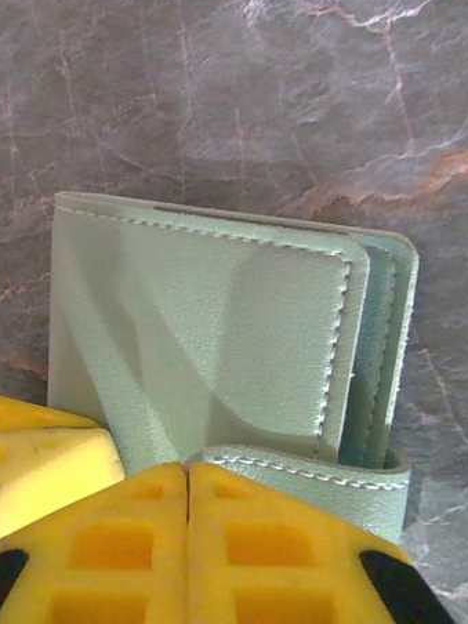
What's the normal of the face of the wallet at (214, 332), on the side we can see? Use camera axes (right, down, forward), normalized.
[-0.44, 0.14, -0.89]

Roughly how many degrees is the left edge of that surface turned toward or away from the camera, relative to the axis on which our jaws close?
31° away

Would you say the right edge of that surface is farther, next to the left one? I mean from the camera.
no

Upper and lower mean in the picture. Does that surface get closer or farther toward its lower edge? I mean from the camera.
farther

